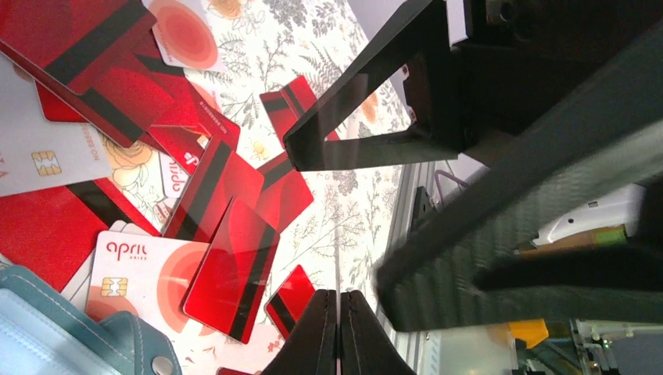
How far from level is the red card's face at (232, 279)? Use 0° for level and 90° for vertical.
2°.

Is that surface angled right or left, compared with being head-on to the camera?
Right.

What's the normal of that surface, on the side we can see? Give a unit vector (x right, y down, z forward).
[0.82, -0.27, -0.50]

